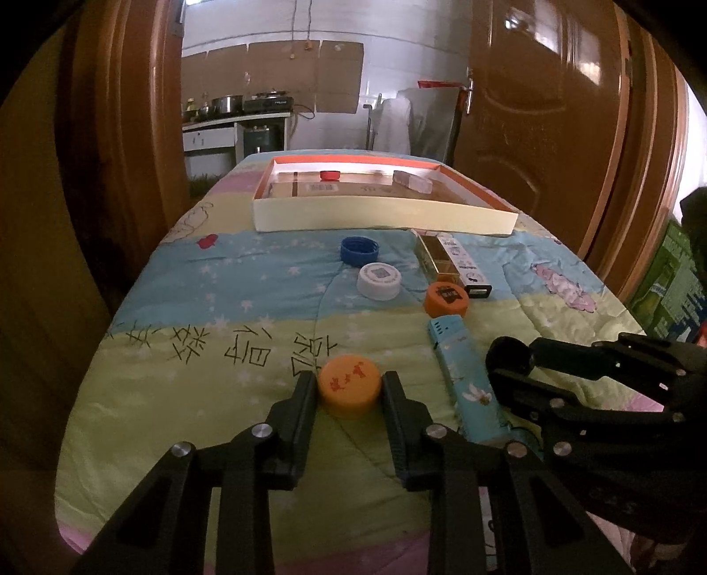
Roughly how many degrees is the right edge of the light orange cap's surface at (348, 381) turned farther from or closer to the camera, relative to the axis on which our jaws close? 1° closer
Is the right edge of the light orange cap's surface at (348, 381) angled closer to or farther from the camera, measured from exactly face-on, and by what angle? 1° closer
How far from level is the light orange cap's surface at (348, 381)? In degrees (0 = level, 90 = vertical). 6°
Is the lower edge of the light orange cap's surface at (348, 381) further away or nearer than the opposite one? nearer
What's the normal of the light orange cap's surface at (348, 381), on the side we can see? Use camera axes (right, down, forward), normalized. x=0.00, y=-0.77, z=-0.63
